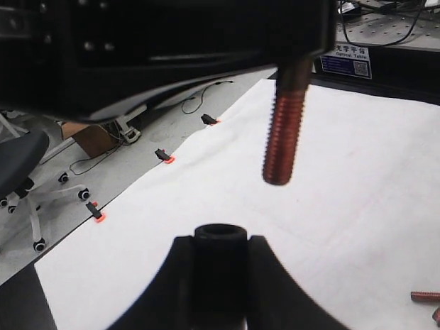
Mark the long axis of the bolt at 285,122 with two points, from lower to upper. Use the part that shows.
275,184 and 297,57

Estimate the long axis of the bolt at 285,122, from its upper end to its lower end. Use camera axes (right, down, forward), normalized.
x=-0.09, y=0.90, z=0.42

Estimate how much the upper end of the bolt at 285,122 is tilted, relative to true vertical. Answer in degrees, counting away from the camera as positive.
16

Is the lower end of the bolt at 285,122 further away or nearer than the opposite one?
further away

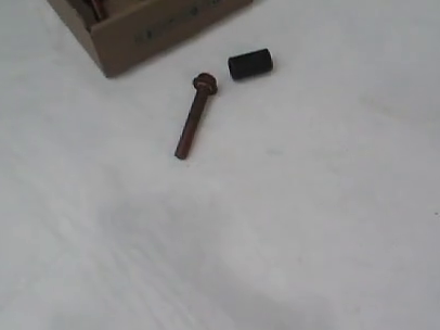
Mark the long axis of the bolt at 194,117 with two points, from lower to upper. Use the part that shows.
180,158 and 209,74

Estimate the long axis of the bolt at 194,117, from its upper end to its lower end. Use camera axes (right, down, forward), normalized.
x=-0.28, y=0.84, z=-0.47

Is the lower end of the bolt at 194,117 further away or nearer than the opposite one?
nearer

